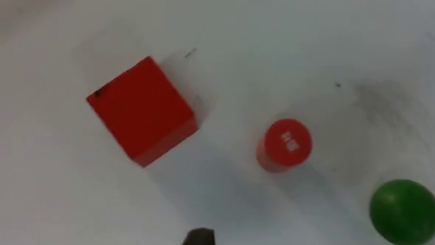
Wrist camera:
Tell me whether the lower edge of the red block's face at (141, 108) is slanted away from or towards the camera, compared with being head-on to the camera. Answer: towards
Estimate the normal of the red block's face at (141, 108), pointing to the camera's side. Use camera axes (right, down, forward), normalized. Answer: (0.04, -0.22, -0.97)
